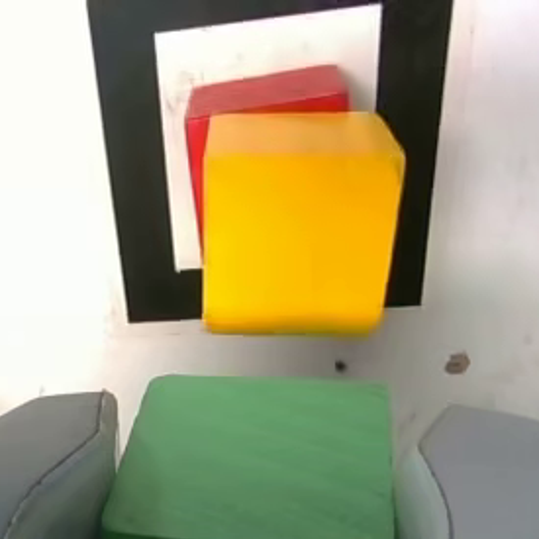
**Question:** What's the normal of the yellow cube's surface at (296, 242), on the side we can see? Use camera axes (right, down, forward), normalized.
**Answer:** x=0.05, y=0.34, z=-0.94

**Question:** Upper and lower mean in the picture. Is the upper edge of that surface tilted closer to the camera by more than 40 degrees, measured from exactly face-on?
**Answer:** No.

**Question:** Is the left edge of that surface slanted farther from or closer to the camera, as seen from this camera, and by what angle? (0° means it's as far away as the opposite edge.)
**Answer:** 5 degrees closer.

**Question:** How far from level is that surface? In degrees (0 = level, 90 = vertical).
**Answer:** 2 degrees.

